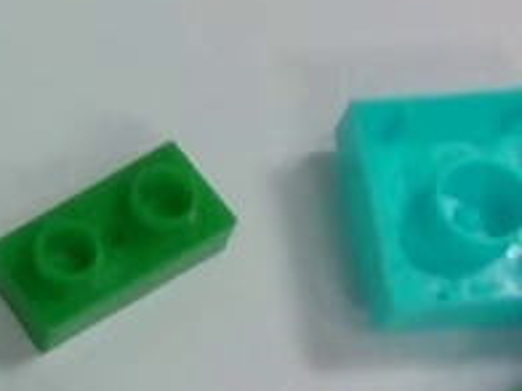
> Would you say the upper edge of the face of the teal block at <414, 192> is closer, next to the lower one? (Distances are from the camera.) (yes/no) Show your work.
Normal (right, down, forward): (0.17, -0.38, -0.91)
Result: no
